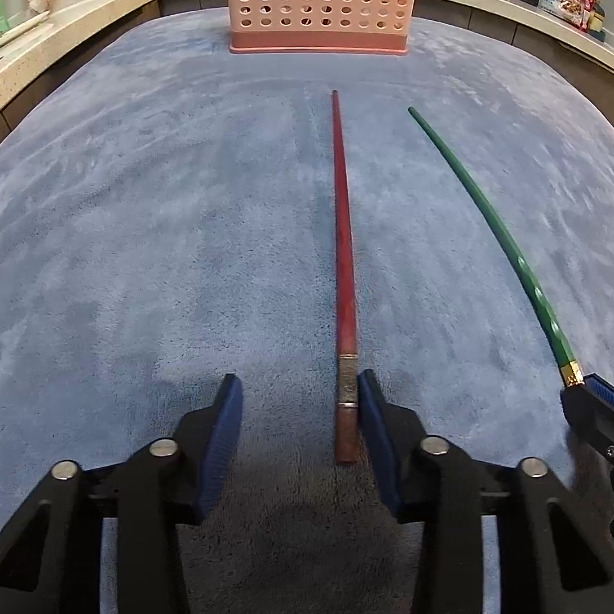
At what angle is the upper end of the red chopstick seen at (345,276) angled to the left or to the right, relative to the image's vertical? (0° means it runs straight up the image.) To the left by 2°.
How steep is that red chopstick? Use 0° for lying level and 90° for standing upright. 0°.
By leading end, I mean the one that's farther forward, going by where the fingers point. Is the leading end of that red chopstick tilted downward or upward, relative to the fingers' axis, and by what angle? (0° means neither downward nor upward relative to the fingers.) Upward by 44°.
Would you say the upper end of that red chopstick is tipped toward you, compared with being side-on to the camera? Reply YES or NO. NO
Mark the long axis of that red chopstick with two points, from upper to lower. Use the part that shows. (334,90) and (346,463)
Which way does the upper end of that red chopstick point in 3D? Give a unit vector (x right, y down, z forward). (0.03, -0.88, 0.47)
